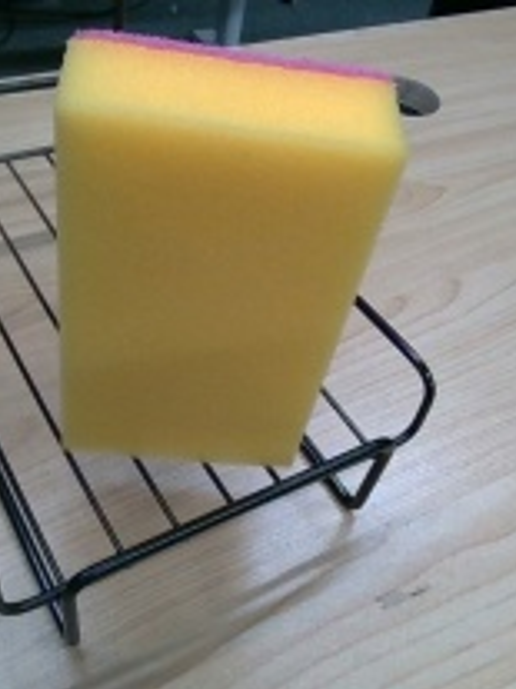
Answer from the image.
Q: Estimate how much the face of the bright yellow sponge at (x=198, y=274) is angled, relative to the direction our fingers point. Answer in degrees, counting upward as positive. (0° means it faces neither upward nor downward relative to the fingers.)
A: -31
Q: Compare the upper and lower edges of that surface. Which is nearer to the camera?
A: Upper
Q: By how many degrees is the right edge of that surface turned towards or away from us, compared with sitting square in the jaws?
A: 0 degrees
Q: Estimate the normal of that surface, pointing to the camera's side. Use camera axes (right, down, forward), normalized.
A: (0.07, 0.70, -0.71)
